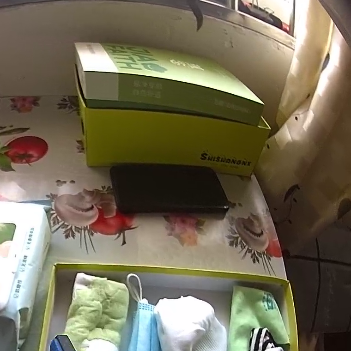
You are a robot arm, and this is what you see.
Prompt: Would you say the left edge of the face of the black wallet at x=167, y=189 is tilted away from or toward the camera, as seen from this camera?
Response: toward the camera

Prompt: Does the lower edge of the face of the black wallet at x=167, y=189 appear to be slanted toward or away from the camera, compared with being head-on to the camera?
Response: toward the camera

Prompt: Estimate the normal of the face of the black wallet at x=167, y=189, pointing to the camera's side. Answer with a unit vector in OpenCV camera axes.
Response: x=0.24, y=-0.70, z=-0.68

